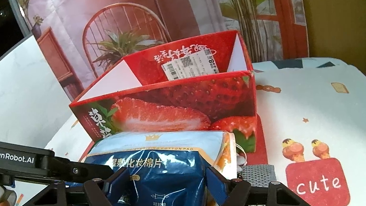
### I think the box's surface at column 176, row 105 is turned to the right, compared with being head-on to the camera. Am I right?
no

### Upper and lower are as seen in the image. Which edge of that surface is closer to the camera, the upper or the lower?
the upper edge

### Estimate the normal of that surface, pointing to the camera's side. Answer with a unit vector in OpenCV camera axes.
(-0.21, 0.56, -0.80)

